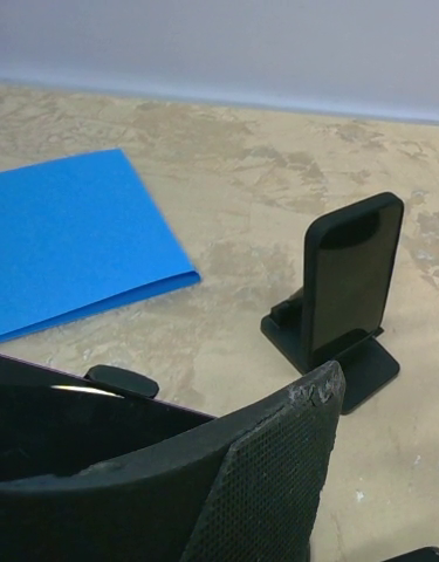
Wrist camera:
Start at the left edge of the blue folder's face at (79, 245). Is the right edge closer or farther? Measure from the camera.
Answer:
closer
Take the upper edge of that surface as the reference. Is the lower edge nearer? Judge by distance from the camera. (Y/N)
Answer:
Y
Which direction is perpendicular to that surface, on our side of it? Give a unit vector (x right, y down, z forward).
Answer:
x=-0.09, y=-0.56, z=-0.82
